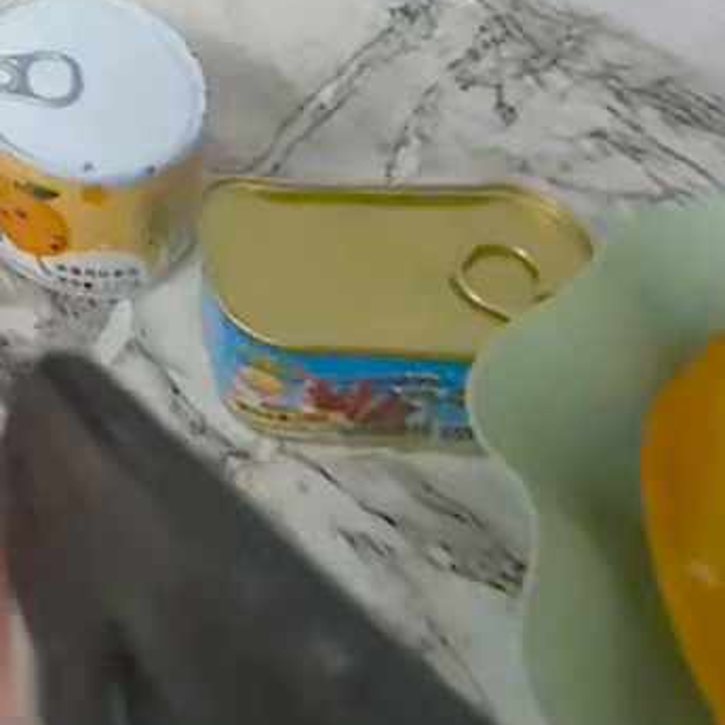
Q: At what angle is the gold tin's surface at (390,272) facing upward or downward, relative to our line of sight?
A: up by 37°
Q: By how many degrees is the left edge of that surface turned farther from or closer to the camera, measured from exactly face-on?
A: closer by 7°
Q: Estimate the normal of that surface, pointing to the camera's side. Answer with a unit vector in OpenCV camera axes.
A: [0.10, -0.57, -0.82]
